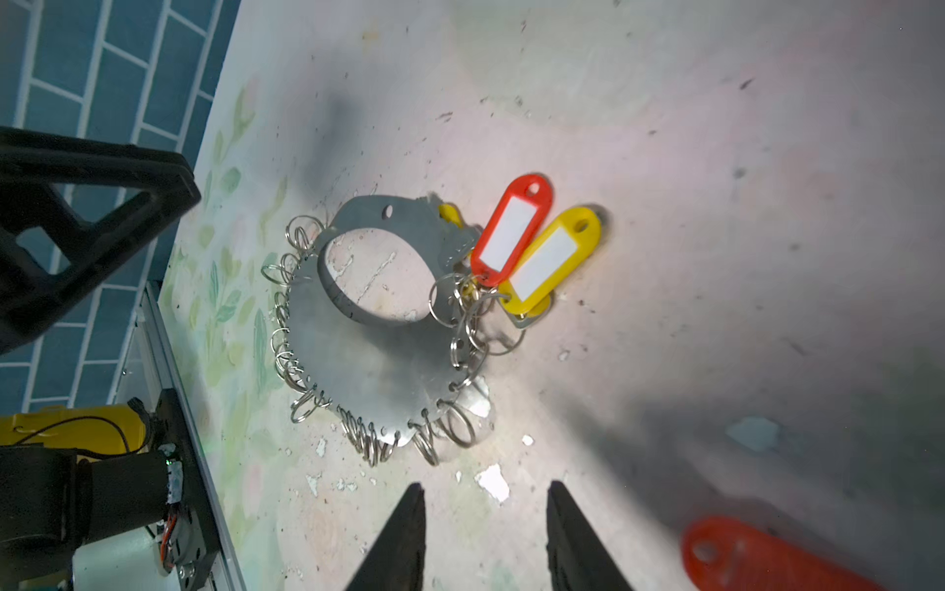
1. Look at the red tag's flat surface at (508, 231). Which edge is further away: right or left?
left
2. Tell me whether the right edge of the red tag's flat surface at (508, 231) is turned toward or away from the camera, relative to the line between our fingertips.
toward
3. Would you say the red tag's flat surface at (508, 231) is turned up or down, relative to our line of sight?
up
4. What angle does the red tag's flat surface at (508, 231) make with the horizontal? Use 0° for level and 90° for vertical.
8°
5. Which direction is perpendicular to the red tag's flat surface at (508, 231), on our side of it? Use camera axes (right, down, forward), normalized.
x=-0.47, y=-0.16, z=-0.87
